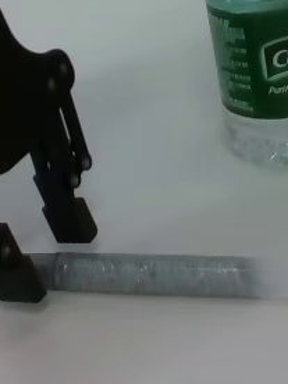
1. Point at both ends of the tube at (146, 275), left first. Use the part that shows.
(29, 274) and (262, 276)
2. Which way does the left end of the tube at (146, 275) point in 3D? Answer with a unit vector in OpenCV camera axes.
(-0.95, 0.01, 0.32)
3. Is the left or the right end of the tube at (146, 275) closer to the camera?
the right end
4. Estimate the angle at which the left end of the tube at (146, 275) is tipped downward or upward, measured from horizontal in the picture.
1° upward
